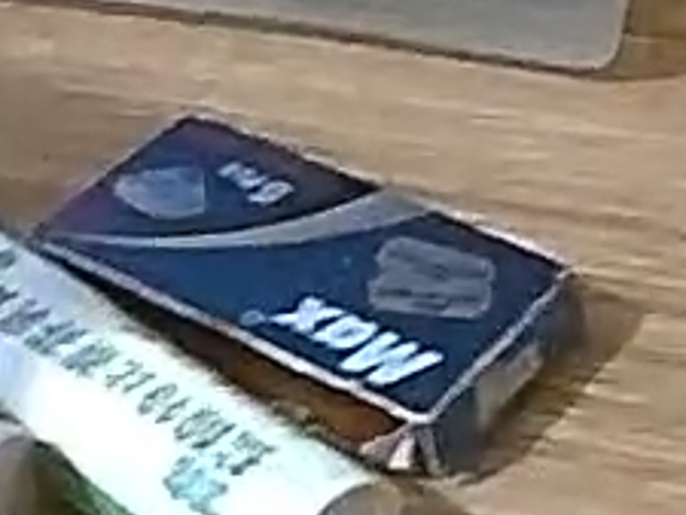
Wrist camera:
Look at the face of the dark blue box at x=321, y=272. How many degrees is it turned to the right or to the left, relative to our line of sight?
0 degrees
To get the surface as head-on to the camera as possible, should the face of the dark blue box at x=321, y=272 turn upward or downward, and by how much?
Turn it 52 degrees down
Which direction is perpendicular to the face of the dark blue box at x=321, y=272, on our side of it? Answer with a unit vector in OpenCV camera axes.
[0.00, -0.79, -0.61]
